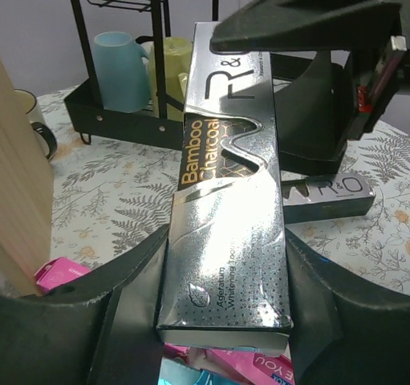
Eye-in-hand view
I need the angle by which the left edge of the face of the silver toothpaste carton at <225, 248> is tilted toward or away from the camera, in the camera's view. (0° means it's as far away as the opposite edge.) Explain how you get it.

Normal (right, down, forward): [-0.11, -0.58, -0.81]
Result: 4° away

